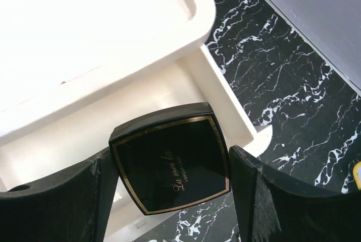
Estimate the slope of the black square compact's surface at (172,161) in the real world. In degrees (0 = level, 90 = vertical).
30 degrees.
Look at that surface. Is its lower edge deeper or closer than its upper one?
Deeper.
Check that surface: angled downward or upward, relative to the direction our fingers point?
Up.
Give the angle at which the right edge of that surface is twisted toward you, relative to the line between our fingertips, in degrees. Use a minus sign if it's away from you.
-3
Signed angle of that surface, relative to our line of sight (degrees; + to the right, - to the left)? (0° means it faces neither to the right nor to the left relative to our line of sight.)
1
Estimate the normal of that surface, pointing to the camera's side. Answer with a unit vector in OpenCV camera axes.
x=0.05, y=0.41, z=-0.91
